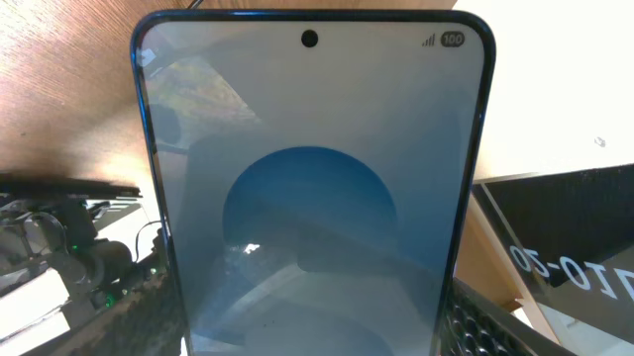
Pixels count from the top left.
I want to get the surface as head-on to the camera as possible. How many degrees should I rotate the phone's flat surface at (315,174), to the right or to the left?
0 degrees
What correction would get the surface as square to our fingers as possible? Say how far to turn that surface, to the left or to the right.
0 degrees
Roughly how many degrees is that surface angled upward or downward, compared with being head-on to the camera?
18 degrees downward
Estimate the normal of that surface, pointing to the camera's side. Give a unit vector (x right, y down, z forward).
(0.00, 0.32, -0.95)
